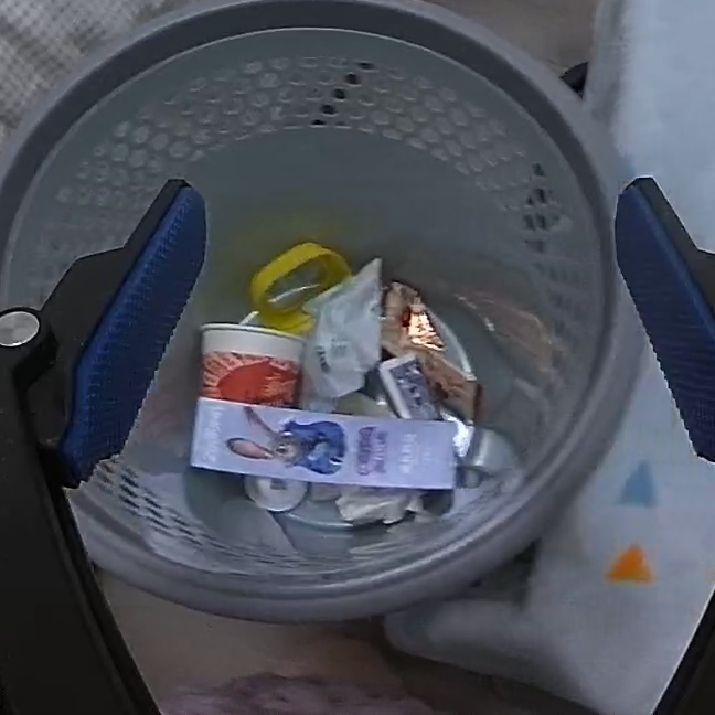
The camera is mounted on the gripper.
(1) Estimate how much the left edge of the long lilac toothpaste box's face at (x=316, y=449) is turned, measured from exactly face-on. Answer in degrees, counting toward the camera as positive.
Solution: 4
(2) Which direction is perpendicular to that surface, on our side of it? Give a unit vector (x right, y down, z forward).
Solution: x=0.13, y=-0.14, z=-0.98
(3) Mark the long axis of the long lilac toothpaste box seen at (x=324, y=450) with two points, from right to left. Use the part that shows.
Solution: (x=456, y=460) and (x=193, y=430)
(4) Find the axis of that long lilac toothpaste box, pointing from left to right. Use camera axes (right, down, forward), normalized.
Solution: x=0.99, y=0.11, z=0.12
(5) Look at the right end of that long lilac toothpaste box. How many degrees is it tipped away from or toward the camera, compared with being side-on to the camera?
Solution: 5 deg away from the camera.
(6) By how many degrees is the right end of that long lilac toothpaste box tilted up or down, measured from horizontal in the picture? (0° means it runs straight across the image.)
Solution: 6 deg down.
